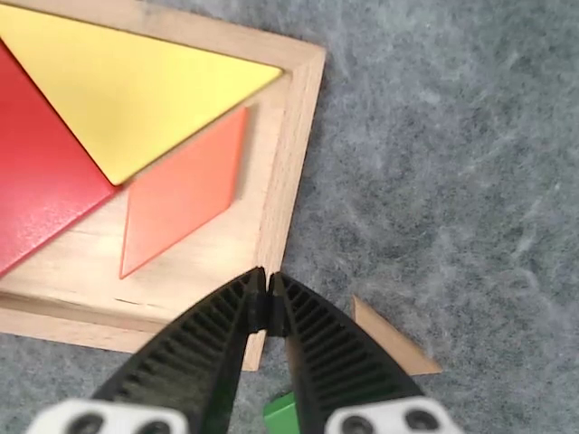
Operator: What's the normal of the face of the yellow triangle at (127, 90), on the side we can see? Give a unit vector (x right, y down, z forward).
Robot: [0.05, 0.15, -0.99]
